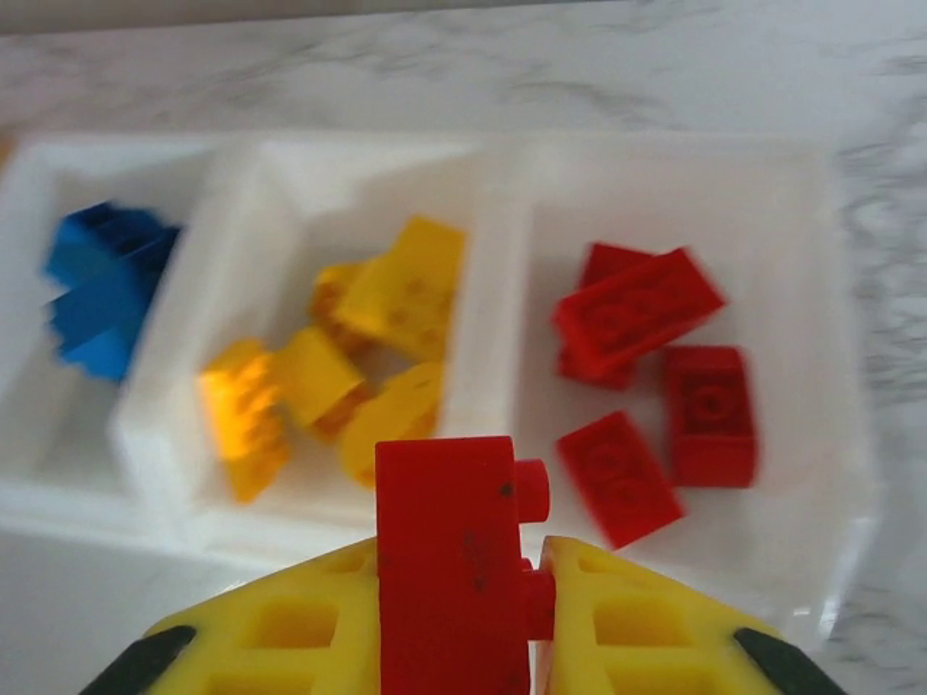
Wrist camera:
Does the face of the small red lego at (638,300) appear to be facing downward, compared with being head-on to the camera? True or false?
False

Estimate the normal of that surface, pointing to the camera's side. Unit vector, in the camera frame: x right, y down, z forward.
(-0.04, -0.38, -0.92)

